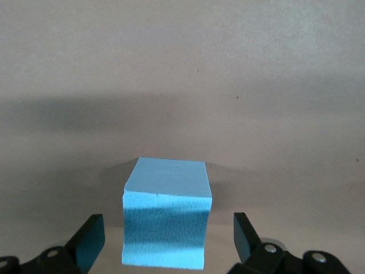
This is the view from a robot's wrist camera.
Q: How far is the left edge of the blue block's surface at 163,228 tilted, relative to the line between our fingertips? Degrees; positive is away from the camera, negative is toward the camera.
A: 1
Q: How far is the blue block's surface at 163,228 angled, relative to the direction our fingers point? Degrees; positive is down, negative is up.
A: 6
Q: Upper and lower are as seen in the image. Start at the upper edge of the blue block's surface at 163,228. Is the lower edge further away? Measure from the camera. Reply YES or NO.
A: YES
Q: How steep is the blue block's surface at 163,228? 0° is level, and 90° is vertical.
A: 3 degrees
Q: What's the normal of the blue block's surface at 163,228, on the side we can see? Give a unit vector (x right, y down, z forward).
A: (-0.01, 0.22, -0.97)
